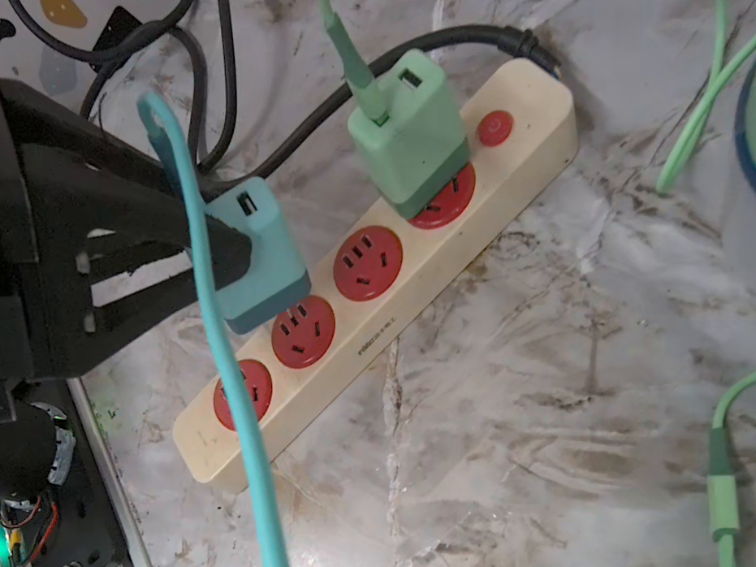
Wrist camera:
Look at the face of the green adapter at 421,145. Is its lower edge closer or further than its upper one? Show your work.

Normal (right, down, forward): (0.53, 0.56, -0.63)
Result: further

